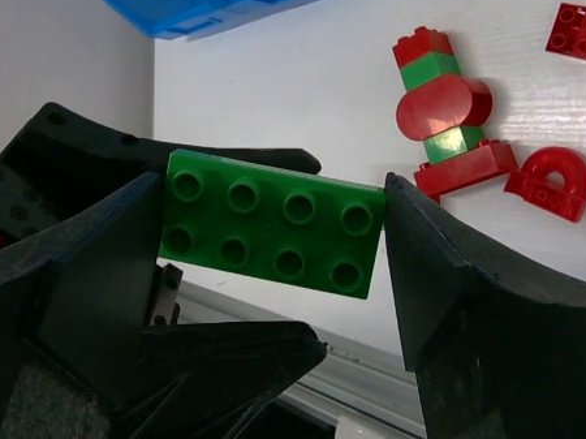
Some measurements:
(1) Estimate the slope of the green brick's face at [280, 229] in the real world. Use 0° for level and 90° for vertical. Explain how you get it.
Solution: Normal (right, down, forward): x=-0.06, y=0.30, z=-0.95
Up: x=-0.72, y=0.11, z=-0.69
Result: 43 deg
